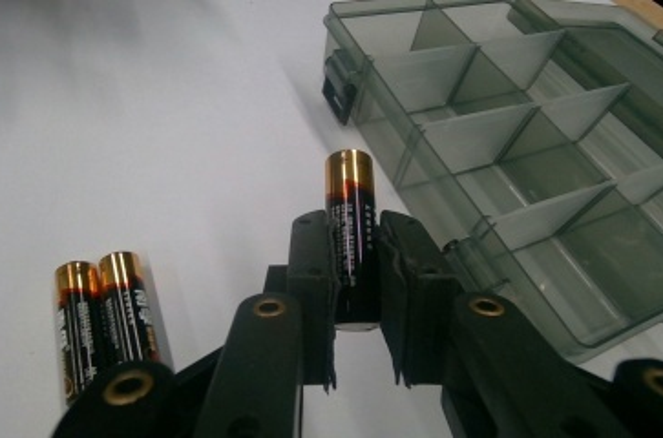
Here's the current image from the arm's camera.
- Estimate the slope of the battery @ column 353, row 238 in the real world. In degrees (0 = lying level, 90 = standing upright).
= 15 degrees
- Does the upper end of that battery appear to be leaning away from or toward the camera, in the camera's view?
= away
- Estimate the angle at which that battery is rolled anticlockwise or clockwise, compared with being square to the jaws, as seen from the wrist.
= 4 degrees anticlockwise
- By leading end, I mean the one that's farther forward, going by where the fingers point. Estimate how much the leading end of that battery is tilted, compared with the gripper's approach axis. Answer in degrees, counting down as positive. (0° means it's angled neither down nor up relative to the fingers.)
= -55
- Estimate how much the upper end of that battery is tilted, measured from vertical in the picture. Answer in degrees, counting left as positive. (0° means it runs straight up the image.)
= 5
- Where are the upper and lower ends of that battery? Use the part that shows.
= column 346, row 150 and column 361, row 329
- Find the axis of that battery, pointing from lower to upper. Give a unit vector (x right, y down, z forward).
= x=-0.06, y=-0.95, z=0.30
